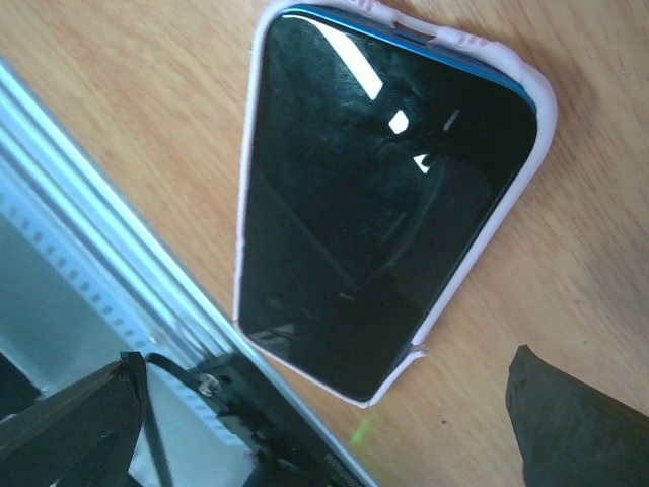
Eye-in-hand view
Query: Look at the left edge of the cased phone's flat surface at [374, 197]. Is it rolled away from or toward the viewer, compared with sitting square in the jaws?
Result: away
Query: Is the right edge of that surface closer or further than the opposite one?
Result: closer
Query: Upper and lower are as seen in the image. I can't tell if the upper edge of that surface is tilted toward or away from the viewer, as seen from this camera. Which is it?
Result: toward
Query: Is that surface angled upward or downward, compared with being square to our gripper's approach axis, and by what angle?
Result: down by 12°
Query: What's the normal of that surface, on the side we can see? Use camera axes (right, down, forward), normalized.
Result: (-0.45, 0.56, -0.70)
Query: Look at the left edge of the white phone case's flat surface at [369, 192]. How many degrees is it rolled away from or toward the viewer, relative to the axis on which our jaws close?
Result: away by 27°
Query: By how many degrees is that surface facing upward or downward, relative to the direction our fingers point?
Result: down by 12°
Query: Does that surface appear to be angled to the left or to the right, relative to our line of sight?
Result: left
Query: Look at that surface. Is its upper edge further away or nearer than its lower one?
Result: nearer
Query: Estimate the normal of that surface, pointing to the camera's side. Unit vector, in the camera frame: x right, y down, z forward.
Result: (-0.45, 0.56, -0.70)
